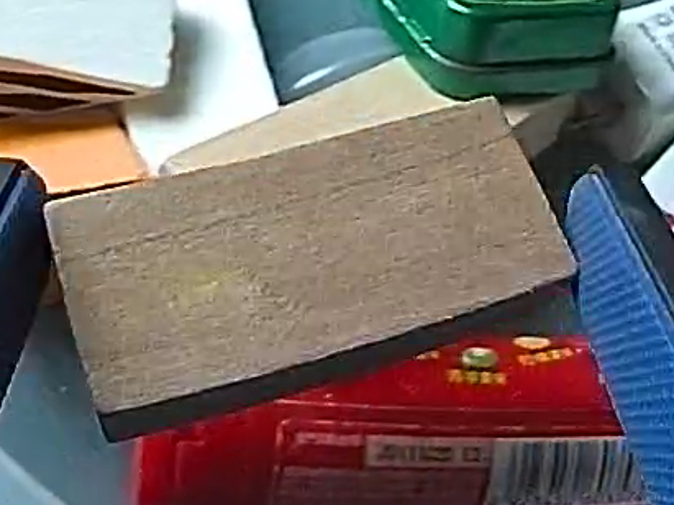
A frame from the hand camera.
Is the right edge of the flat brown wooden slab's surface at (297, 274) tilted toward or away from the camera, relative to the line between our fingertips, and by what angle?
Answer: 2° away from the camera
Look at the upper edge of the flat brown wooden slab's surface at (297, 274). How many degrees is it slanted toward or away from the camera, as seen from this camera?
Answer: 21° away from the camera
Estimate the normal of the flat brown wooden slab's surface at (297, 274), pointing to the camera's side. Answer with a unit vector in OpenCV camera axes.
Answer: x=0.08, y=-0.37, z=-0.92
